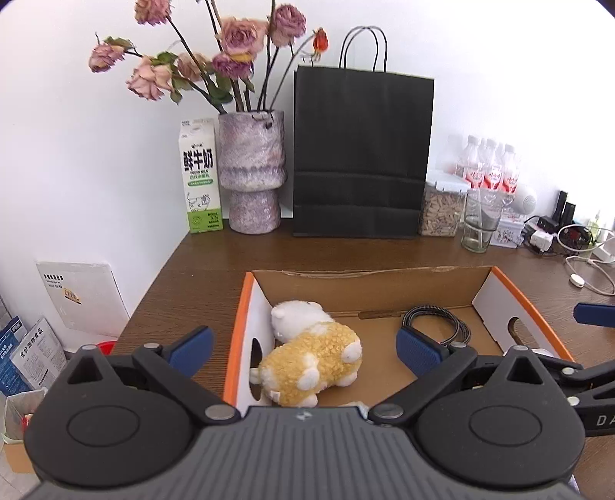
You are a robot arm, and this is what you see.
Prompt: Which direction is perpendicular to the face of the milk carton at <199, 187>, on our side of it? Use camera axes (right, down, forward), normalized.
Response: (0.26, 0.45, -0.86)

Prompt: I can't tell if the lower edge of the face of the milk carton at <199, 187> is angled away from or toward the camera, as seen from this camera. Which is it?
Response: away

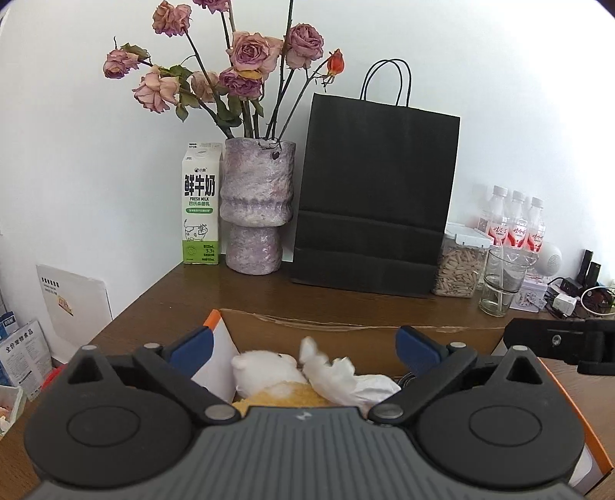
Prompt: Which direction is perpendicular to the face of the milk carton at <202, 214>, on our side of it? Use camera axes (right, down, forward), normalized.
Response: (0.17, 0.31, -0.94)

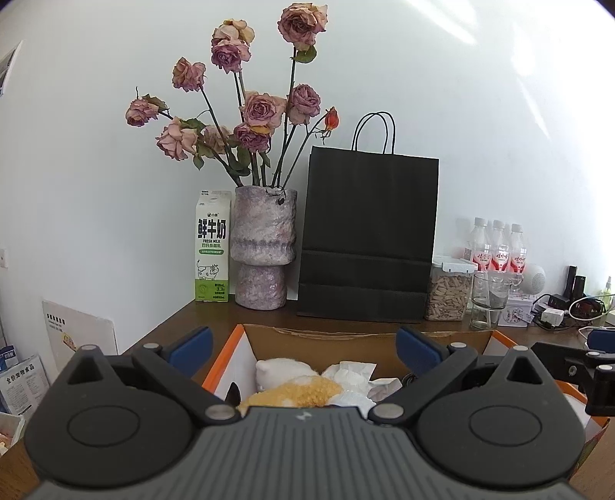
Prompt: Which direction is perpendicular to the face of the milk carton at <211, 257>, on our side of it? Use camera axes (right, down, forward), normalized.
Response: (0.19, 0.12, -0.98)

